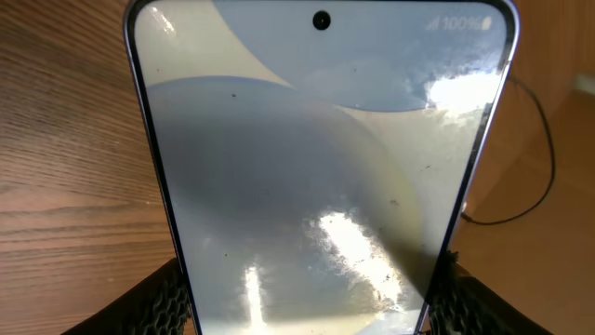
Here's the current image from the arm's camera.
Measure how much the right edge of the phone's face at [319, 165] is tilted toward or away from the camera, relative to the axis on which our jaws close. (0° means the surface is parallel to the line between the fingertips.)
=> 1 degree toward
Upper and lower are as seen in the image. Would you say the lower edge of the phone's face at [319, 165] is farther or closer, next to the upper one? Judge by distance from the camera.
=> Farther
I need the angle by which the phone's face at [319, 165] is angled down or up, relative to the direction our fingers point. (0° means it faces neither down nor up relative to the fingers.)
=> 0 degrees
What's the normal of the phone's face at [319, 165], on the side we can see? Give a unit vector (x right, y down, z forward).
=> [-0.03, 0.44, -0.90]
